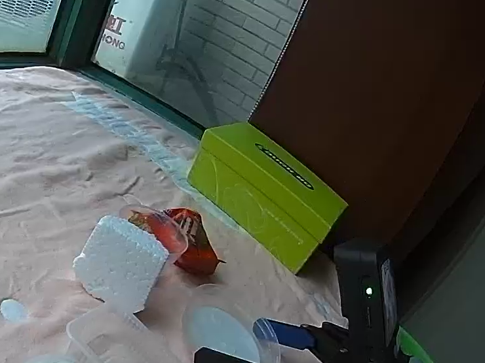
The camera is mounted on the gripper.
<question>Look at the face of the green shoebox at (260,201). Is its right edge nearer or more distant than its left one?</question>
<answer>Nearer.</answer>
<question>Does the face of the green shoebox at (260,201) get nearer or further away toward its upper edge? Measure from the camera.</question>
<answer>Nearer.</answer>
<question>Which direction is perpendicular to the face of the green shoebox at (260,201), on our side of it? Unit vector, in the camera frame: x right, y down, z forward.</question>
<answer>[-0.41, 0.18, -0.89]</answer>
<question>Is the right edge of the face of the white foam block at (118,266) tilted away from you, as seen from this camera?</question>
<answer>No.</answer>
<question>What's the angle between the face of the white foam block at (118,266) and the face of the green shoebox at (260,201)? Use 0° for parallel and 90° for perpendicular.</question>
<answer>20 degrees.</answer>
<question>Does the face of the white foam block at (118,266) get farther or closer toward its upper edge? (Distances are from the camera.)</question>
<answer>Closer.</answer>
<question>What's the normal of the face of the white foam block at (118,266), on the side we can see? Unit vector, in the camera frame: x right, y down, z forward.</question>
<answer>[-0.08, 0.25, -0.96]</answer>
